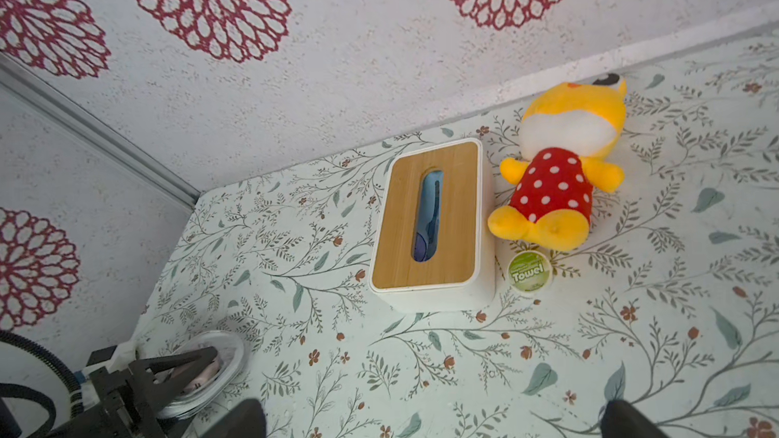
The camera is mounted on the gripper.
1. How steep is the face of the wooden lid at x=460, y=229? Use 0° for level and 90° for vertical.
1°
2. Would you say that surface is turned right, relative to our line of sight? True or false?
False
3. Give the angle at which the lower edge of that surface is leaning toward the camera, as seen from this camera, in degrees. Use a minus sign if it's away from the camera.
34
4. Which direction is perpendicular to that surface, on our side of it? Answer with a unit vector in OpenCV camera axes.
x=-0.47, y=-0.54, z=-0.69
